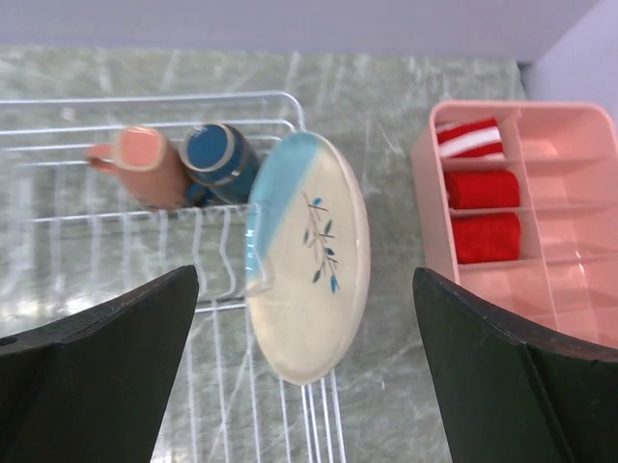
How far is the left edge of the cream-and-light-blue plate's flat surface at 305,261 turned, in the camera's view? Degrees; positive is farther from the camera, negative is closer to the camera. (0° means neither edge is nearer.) 61
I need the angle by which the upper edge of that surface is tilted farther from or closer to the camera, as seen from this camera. 0 degrees
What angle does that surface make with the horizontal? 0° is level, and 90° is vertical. 68 degrees
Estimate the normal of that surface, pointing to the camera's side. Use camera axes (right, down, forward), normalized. [-0.87, -0.04, -0.49]
